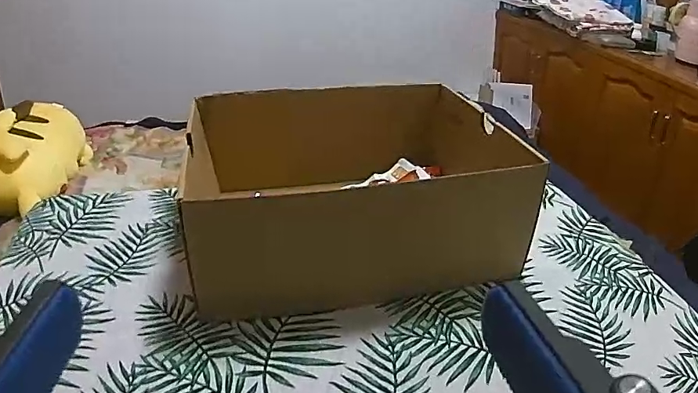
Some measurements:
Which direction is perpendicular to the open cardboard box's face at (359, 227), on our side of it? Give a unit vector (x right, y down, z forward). [0.25, 0.52, -0.82]
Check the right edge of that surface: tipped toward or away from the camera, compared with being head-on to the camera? away
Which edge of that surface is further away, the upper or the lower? lower
